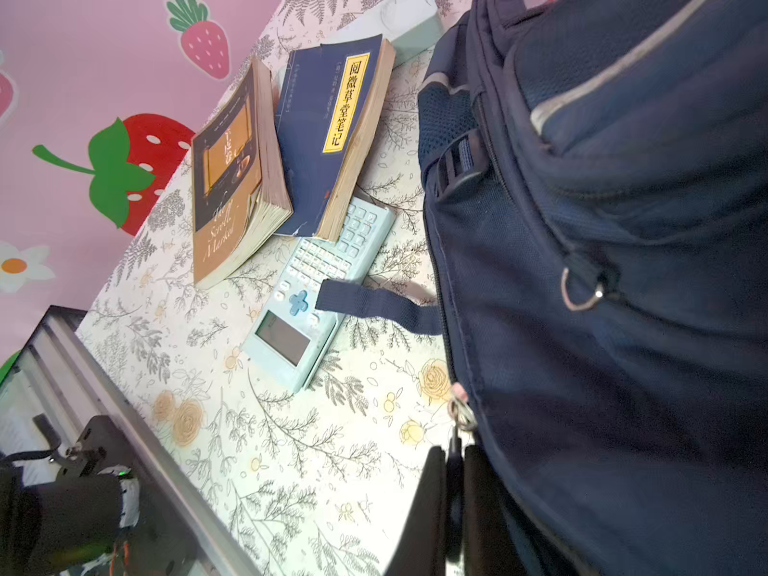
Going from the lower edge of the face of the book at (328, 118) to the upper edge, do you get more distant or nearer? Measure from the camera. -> more distant
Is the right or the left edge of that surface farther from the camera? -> left
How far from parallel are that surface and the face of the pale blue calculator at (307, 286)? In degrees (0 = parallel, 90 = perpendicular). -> 9 degrees
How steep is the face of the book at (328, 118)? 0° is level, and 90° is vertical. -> 8 degrees
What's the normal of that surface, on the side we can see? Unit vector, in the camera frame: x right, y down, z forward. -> x=-0.61, y=-0.20, z=-0.76
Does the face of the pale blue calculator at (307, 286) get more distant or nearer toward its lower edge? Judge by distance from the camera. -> nearer
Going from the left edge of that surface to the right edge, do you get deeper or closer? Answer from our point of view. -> closer
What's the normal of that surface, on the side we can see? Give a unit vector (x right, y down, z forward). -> x=-0.50, y=-0.27, z=-0.82
